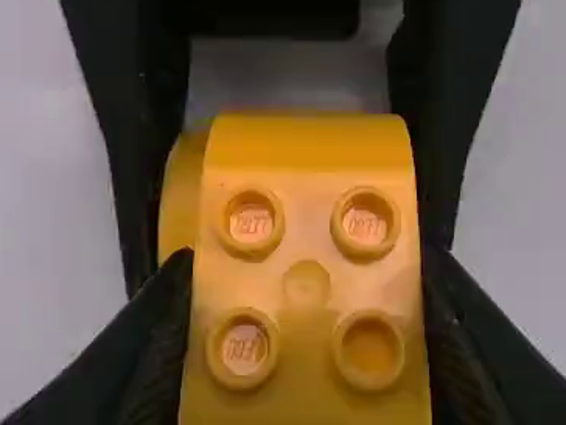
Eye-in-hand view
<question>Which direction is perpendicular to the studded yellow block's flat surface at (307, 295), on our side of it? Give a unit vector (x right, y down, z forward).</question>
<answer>x=-0.06, y=-0.17, z=-0.98</answer>
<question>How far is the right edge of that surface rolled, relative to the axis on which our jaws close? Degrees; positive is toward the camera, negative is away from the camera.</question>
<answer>1</answer>
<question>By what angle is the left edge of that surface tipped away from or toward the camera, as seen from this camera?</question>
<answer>1° away</answer>
